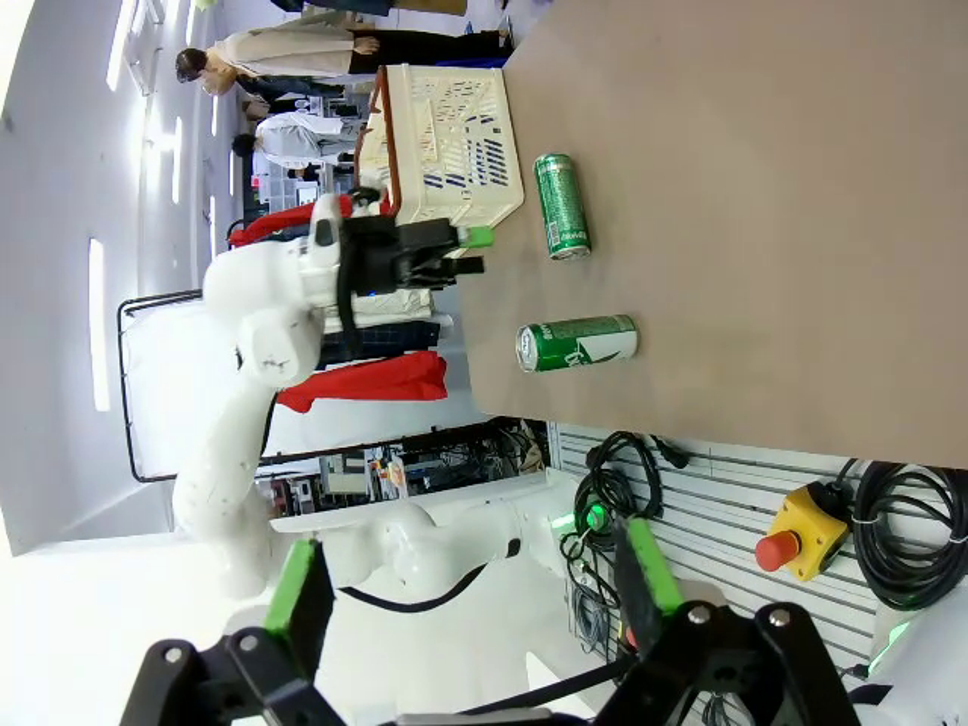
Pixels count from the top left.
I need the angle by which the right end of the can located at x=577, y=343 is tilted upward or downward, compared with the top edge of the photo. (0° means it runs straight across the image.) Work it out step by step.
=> Ends: right x=638, y=335; left x=516, y=350
Result: Up by 7°
